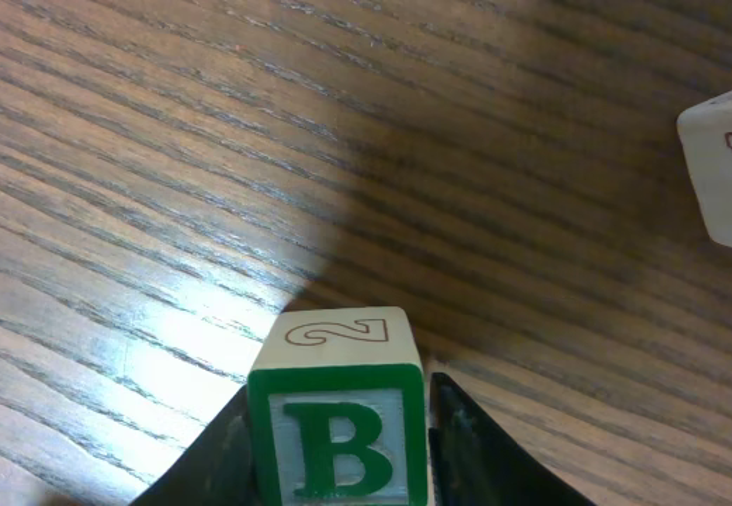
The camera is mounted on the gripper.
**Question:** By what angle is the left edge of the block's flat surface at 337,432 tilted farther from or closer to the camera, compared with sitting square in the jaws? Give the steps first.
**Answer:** Normal (right, down, forward): (0.08, 0.15, -0.99)
Line between the fingertips: (1.00, 0.01, 0.07)
Result: 1° closer to the camera

